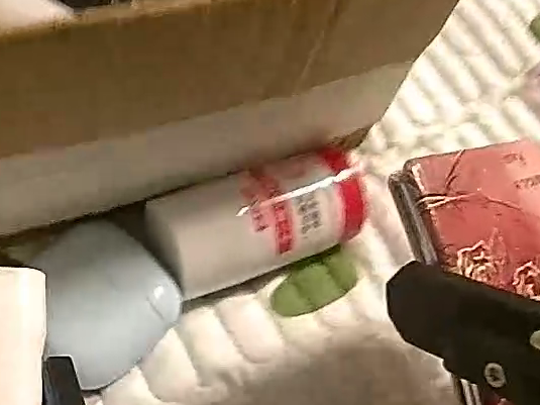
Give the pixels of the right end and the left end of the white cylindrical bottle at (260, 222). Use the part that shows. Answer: (361, 181) and (157, 262)
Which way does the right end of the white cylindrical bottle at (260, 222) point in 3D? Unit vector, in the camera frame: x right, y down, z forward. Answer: x=0.85, y=-0.31, z=0.43
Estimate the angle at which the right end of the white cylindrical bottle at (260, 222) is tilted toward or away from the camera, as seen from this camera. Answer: 25° away
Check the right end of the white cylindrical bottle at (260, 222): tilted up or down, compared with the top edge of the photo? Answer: up
